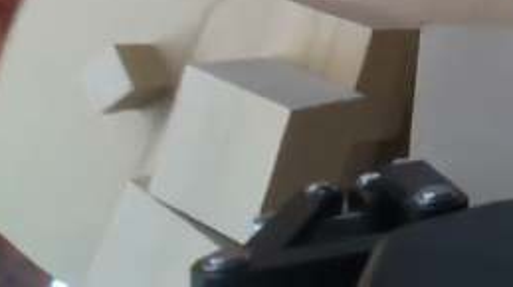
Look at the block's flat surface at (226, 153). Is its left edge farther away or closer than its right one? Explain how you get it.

Normal (right, down, forward): [-0.62, 0.12, -0.77]
Result: farther away

